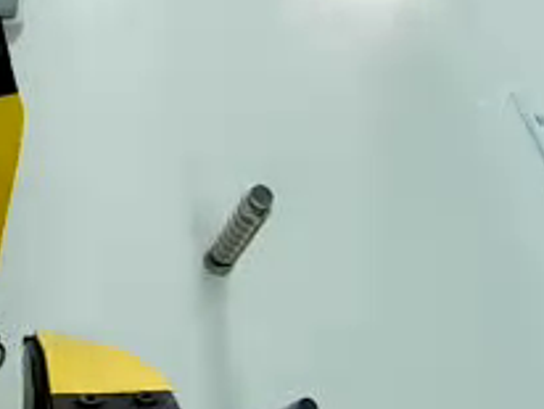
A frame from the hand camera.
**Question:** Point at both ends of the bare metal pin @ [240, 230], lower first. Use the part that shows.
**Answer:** [212, 272] and [266, 186]

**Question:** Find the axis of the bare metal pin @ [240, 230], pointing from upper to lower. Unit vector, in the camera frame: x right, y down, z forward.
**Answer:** x=-0.38, y=0.58, z=0.72

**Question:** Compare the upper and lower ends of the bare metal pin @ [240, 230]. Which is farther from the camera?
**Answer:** the lower end

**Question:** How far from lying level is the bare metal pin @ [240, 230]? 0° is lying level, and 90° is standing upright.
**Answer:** 88°

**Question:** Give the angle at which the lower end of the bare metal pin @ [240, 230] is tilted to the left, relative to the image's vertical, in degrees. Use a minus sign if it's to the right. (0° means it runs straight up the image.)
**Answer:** 33

